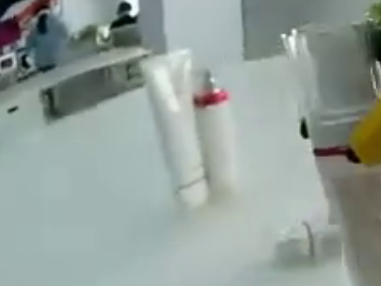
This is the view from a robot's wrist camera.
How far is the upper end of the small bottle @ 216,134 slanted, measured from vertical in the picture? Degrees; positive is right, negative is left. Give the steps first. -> Ends: upper 207,71; lower 227,197
Result: -9
